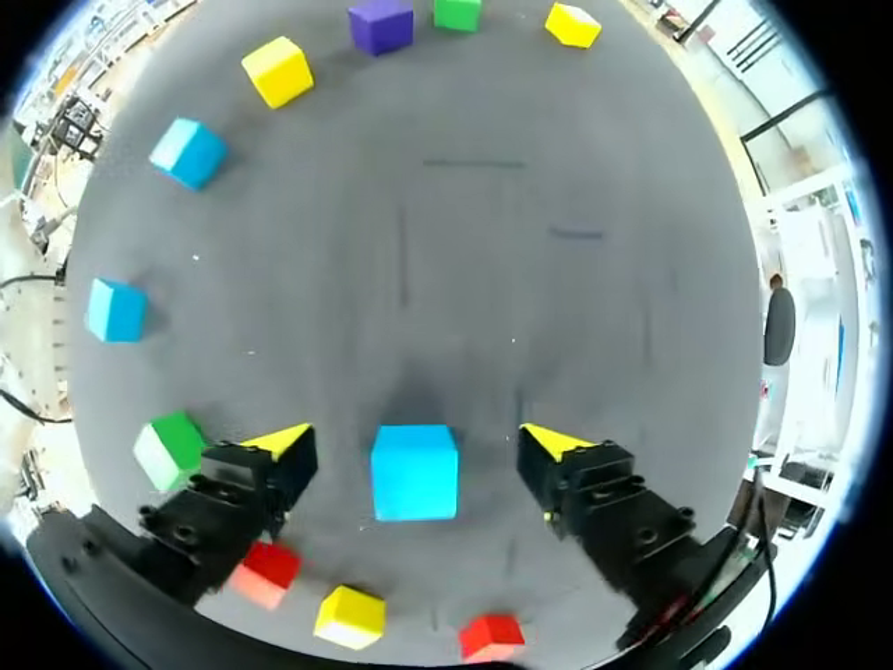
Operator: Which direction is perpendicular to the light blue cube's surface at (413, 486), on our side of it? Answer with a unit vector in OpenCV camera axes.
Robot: x=0.12, y=0.02, z=-0.99
